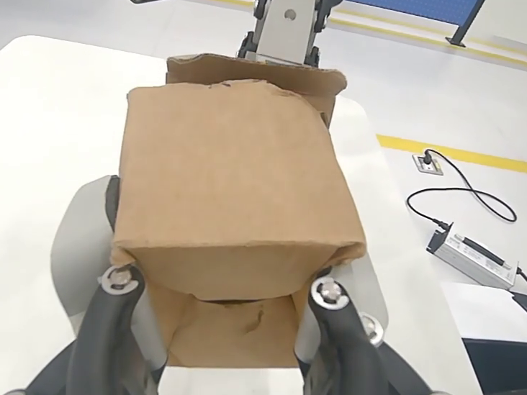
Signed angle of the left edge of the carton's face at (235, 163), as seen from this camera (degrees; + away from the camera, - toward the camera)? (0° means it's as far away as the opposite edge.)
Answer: -4
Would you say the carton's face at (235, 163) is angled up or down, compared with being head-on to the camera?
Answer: Up.
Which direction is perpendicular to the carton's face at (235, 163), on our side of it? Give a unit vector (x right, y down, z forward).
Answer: (0.12, -0.62, -0.77)
